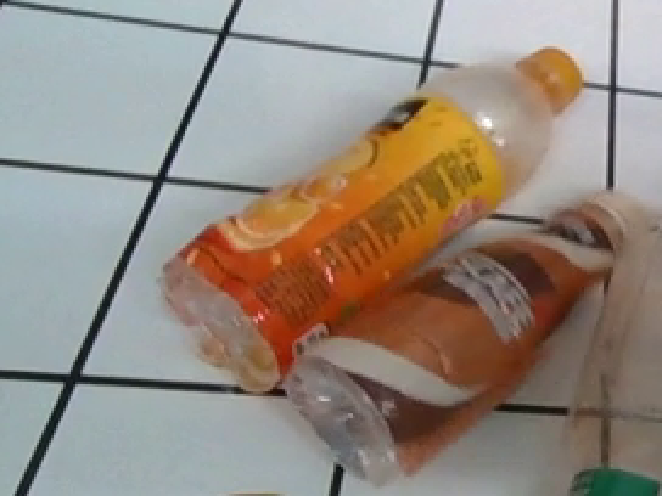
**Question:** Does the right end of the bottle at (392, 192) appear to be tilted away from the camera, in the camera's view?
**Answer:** yes

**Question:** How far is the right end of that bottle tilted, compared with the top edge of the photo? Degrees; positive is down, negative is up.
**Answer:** -37

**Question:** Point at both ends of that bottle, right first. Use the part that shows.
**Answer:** (570, 57) and (191, 344)

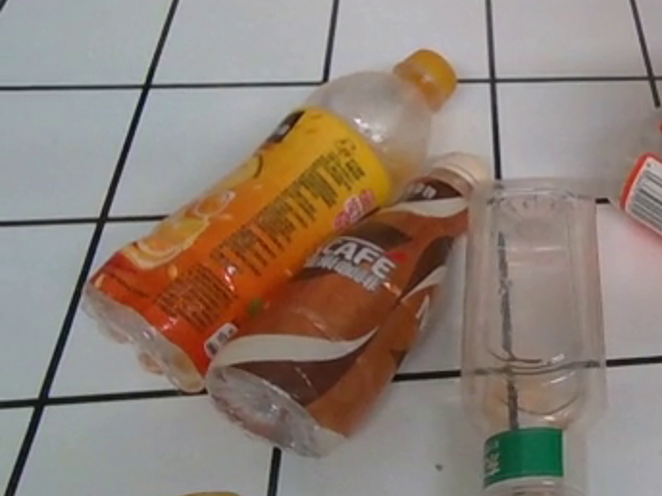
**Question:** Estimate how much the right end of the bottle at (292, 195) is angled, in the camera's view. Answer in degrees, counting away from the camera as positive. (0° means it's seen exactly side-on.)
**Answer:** 27

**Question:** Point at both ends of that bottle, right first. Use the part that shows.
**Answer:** (445, 61) and (122, 347)

